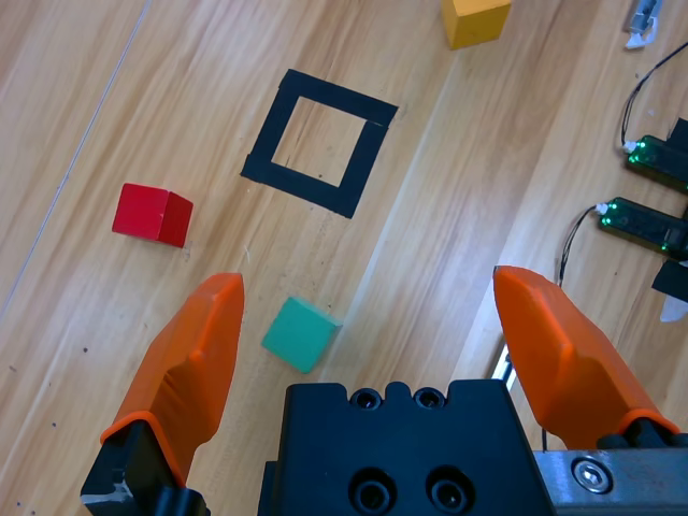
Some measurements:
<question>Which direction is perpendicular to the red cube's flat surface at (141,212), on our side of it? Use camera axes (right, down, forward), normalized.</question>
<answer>[-0.13, -0.10, -0.99]</answer>
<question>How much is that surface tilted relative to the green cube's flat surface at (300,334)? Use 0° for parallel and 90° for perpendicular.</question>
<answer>2 deg.</answer>
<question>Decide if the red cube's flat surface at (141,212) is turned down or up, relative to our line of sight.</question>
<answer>Up.</answer>
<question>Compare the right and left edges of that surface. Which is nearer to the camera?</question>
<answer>The right edge.</answer>
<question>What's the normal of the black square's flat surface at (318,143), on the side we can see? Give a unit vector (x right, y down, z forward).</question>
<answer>[-0.12, -0.12, -0.99]</answer>
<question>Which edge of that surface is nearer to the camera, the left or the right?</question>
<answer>The right edge.</answer>
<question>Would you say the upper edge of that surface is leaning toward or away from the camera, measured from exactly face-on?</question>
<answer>Away from the camera.</answer>
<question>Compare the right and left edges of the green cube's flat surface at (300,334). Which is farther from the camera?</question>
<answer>The left edge.</answer>
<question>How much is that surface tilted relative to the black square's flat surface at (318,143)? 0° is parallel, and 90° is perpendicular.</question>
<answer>0 deg.</answer>
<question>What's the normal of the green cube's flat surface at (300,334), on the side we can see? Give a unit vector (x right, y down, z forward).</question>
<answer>[-0.12, -0.12, -0.99]</answer>
